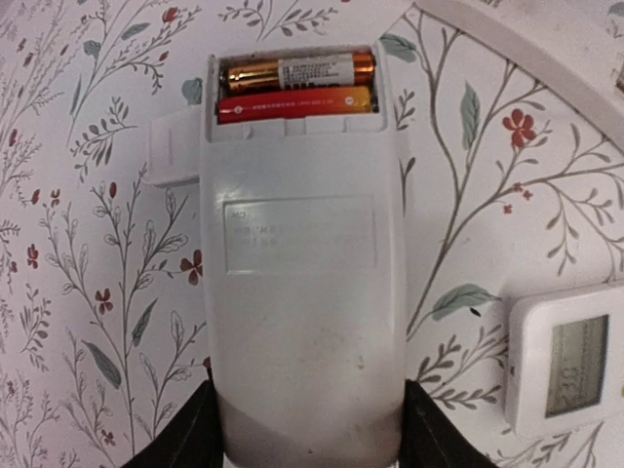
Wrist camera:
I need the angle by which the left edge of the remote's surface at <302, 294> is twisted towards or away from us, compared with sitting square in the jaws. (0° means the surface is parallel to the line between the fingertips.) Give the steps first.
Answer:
Normal (right, down, forward): (-0.07, -0.02, -1.00)
Line between the fingertips: (1.00, 0.00, 0.00)
Result: Away from us by 4 deg.
